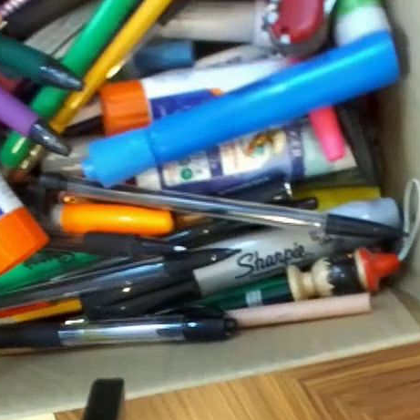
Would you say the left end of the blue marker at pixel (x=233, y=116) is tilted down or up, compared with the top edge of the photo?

down

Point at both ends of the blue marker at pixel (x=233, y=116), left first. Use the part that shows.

(x=84, y=172) and (x=396, y=54)

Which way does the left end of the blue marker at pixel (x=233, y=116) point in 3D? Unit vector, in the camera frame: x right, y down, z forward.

(-0.94, 0.33, 0.09)

